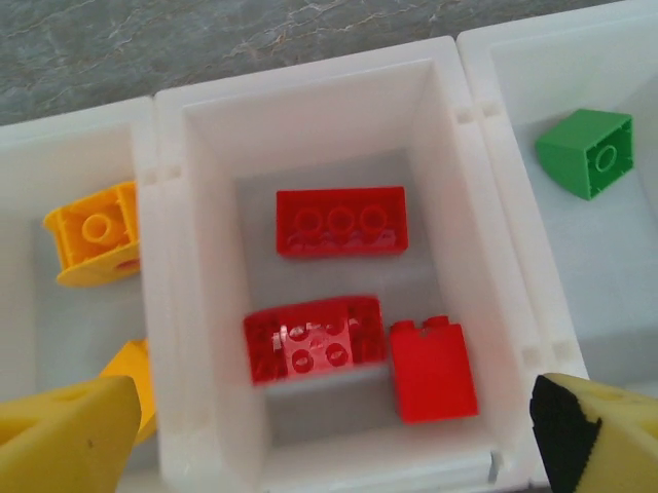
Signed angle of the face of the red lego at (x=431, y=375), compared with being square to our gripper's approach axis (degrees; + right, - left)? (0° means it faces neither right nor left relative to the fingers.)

0

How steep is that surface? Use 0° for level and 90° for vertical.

2°

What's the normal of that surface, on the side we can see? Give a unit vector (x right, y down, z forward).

x=-0.02, y=-0.19, z=-0.98

